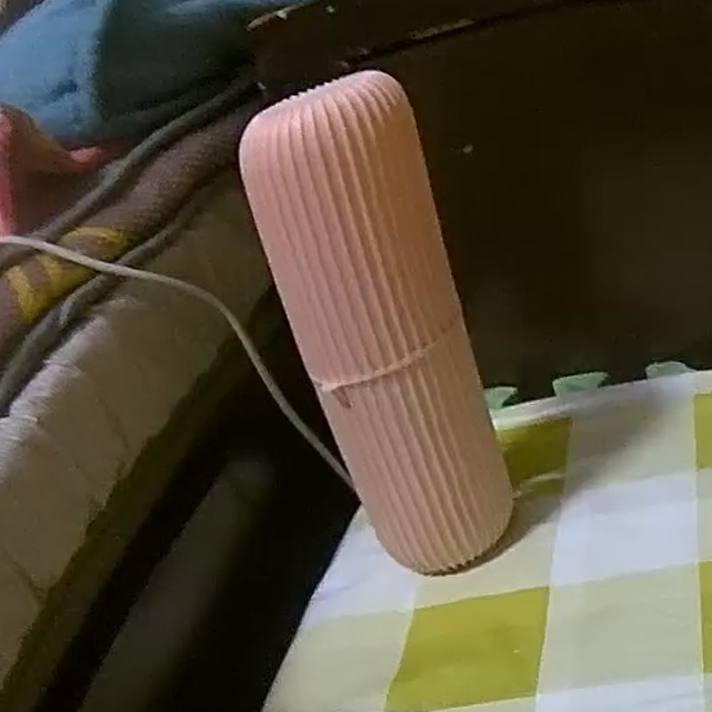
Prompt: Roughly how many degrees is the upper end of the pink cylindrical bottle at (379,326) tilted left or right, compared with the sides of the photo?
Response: Left by 19°

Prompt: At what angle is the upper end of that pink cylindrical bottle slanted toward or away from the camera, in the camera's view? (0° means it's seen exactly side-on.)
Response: Toward by 22°

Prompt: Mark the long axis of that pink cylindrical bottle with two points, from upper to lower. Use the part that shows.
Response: (307,90) and (469,561)

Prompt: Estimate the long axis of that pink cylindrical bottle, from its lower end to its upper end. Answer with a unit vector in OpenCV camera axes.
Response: (-0.36, -0.86, -0.36)

